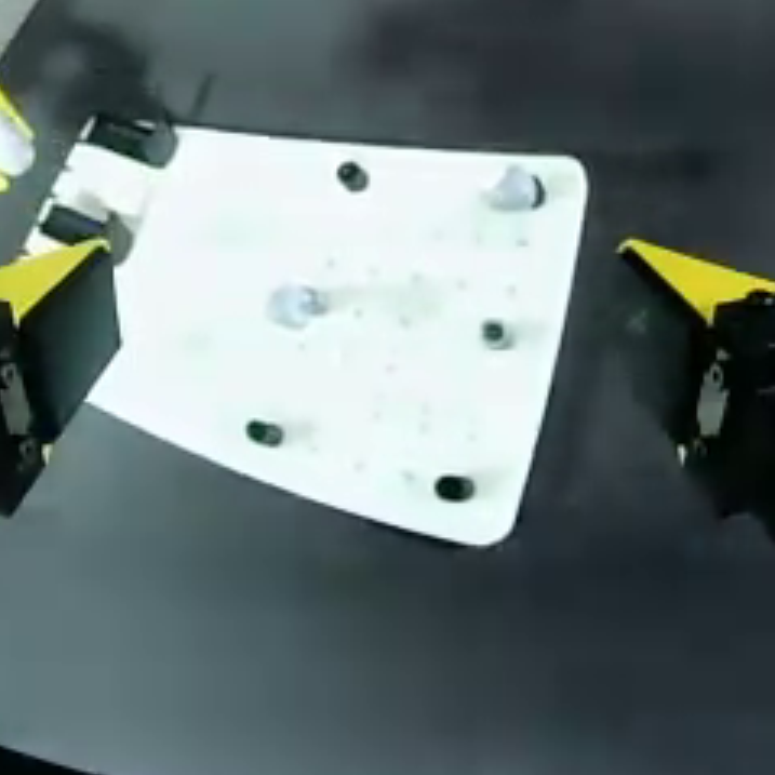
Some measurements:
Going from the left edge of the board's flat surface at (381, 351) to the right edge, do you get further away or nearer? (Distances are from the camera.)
Nearer
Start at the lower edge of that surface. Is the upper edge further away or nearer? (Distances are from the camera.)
Further away
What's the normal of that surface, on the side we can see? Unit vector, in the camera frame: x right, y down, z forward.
(-0.36, -0.19, -0.91)
